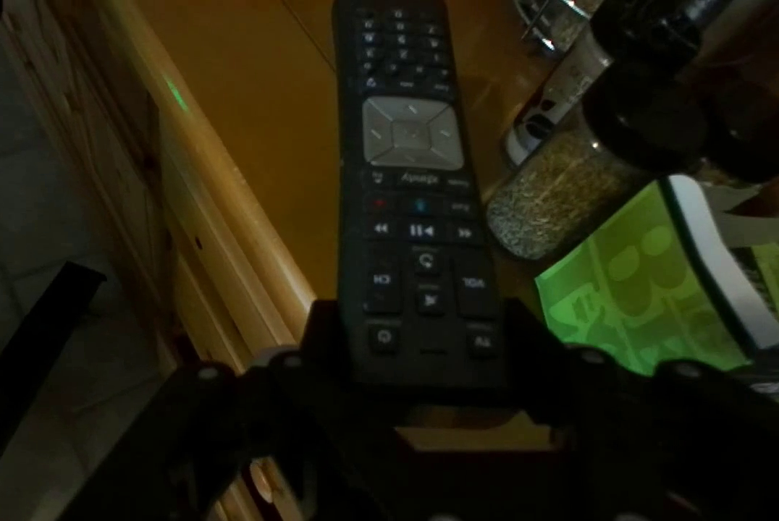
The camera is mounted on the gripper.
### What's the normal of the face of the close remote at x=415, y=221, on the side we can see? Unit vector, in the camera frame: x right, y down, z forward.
x=0.21, y=-0.49, z=-0.85

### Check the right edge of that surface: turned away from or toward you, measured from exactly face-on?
Away from me

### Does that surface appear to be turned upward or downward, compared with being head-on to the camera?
Upward

